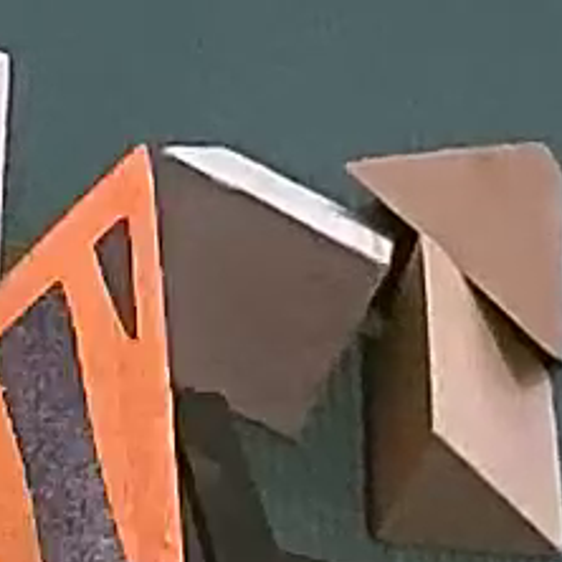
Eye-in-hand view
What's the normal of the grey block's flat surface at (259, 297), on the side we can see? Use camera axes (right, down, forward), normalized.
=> [-0.32, 0.66, -0.68]
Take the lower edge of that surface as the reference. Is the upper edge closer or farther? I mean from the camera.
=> Closer.
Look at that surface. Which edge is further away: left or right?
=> Left.
